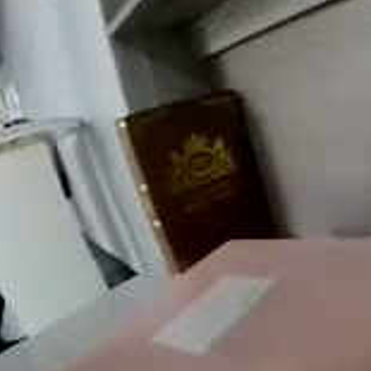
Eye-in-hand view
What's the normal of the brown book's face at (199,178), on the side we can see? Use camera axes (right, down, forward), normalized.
x=0.35, y=0.04, z=-0.94

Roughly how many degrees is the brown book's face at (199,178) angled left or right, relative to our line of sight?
22 degrees right.

